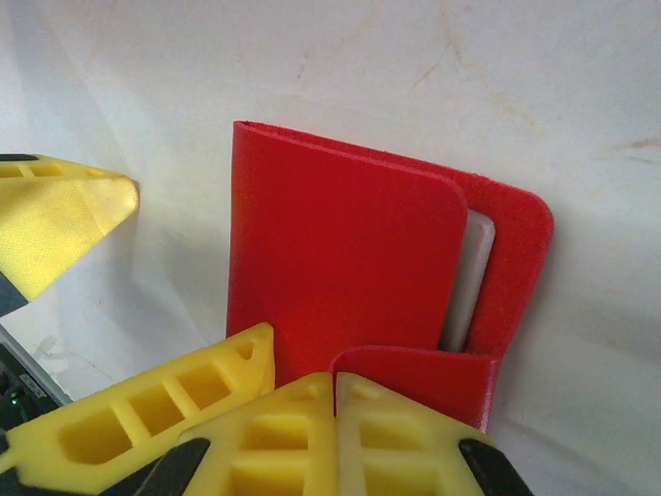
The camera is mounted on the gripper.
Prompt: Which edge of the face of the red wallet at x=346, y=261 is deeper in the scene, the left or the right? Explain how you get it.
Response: Normal (right, down, forward): x=-0.60, y=0.20, z=-0.77
Result: The left edge

